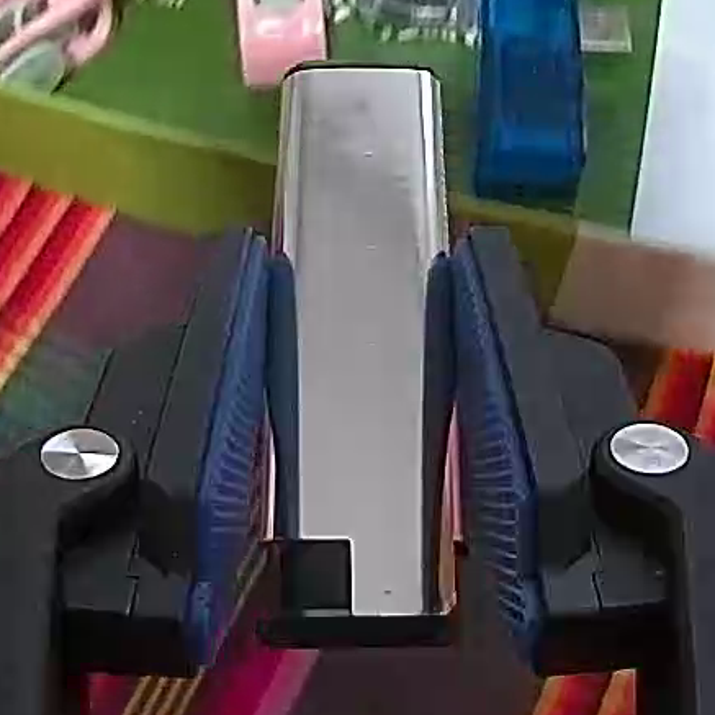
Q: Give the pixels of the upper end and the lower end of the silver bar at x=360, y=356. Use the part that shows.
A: x=355, y=66 and x=364, y=643
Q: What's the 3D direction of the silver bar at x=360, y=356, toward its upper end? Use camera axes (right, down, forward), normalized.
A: x=-0.01, y=-0.92, z=0.39
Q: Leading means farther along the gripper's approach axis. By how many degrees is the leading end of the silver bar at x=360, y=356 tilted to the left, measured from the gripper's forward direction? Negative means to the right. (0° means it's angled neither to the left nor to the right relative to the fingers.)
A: 1
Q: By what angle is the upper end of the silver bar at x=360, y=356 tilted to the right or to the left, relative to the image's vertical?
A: 1 deg to the left
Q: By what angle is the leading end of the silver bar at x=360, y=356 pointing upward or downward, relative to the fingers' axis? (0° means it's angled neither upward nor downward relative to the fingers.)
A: 32 deg upward
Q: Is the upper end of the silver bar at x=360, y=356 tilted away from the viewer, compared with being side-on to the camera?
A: Yep
